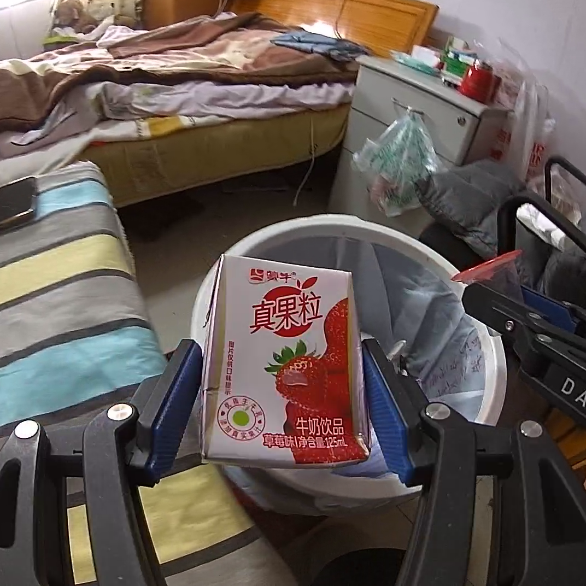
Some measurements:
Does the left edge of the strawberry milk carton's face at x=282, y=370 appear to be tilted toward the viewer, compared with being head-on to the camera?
Yep.
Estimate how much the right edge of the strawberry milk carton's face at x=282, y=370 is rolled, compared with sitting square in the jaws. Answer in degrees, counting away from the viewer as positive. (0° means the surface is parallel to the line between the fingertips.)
8
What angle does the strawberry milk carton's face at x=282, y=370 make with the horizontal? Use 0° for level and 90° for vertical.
10 deg.
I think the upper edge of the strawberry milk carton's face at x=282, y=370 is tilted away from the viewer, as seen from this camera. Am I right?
Yep.
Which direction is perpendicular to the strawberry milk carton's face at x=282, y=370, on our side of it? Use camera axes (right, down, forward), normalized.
[0.18, -0.48, -0.86]
